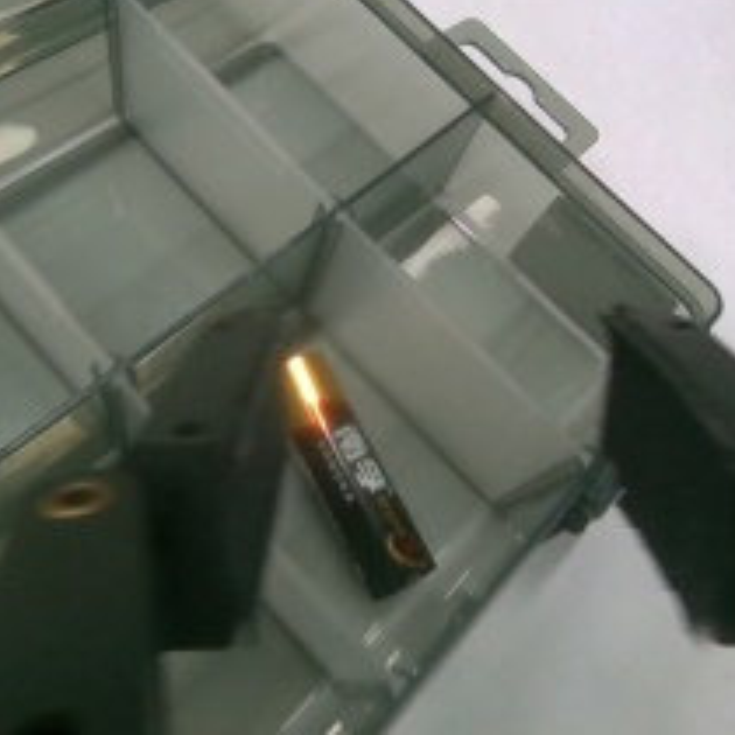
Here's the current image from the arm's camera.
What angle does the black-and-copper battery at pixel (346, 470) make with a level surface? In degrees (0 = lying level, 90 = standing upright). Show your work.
Ends: upper (289, 360); lower (406, 585)
Axis, lower to upper (right, down, forward): (-0.47, -0.87, 0.17)
Up: (0.25, -0.33, -0.91)
Result: 1 degree
